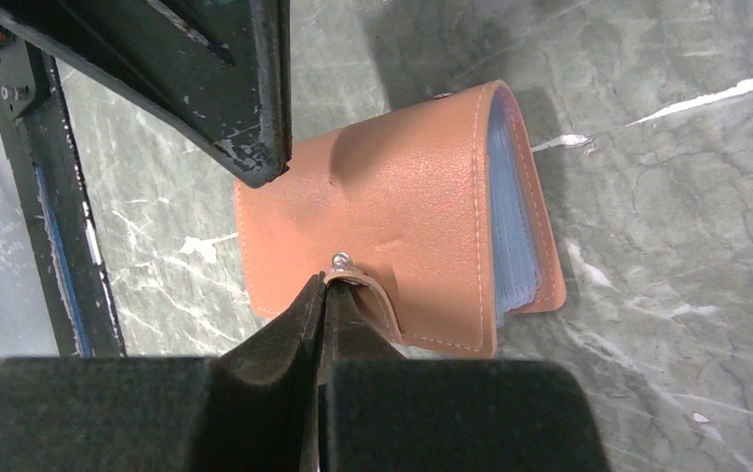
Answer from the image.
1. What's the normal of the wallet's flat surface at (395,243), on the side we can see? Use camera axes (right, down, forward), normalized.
x=-0.56, y=0.17, z=-0.81
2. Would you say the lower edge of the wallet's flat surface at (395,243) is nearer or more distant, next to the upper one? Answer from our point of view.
more distant
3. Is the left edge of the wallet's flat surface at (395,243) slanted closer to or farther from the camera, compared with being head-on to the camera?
farther
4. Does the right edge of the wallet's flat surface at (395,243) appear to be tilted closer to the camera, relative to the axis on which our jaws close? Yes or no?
yes
